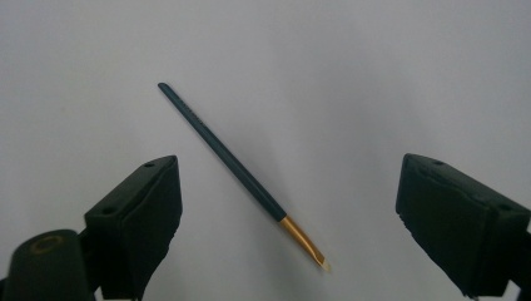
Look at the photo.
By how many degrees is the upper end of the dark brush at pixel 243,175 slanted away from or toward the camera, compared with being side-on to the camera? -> 2 degrees away
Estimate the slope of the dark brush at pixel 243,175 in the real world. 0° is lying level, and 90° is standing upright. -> 2 degrees
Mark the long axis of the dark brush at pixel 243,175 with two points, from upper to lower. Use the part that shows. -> 160,82 and 328,269
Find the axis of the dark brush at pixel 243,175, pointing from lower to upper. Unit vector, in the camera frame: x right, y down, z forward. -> x=-0.67, y=-0.74, z=0.05
